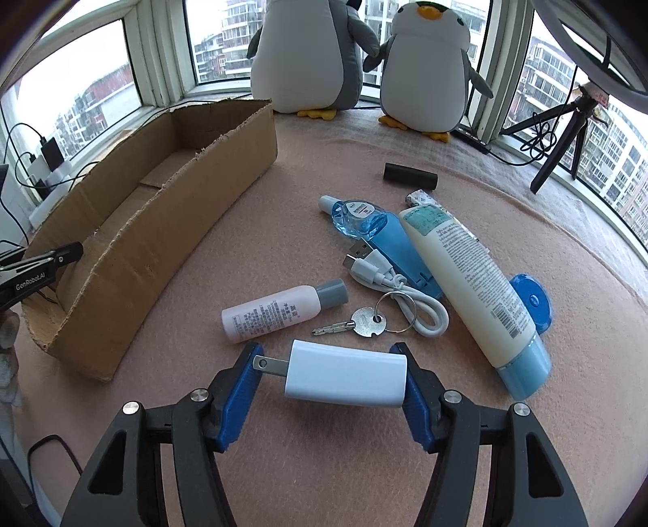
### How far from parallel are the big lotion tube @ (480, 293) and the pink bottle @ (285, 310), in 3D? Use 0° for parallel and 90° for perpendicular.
85°

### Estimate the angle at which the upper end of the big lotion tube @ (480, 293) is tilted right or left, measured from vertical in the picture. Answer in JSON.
{"direction": "left", "degrees": 34}

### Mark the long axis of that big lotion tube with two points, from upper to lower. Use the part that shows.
(410, 204) and (535, 392)

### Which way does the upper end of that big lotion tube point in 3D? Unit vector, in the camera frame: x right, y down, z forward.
x=-0.47, y=-0.77, z=0.44

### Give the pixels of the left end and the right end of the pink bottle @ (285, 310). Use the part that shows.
(224, 331) and (346, 288)

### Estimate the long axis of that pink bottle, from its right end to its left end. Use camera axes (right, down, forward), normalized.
x=-0.91, y=0.29, z=-0.28

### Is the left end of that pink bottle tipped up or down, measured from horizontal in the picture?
Down

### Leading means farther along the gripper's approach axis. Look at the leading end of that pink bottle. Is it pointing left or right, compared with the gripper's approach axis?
Right

